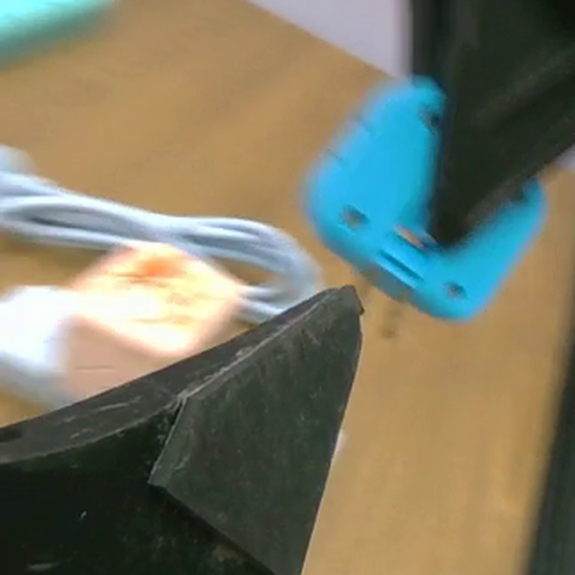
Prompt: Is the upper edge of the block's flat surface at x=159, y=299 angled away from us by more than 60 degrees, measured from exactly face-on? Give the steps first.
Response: Normal (right, down, forward): (0.22, -0.67, -0.71)
Result: No

